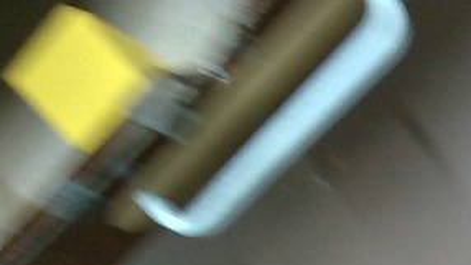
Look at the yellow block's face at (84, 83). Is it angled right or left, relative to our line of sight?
left
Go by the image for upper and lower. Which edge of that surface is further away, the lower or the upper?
upper
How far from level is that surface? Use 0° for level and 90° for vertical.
3°
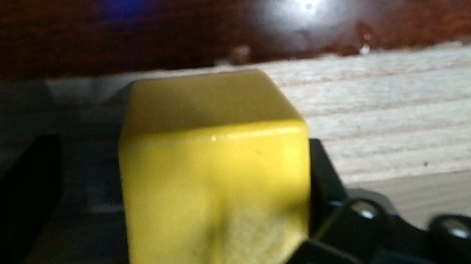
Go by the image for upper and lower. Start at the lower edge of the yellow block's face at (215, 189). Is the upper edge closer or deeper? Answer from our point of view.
closer
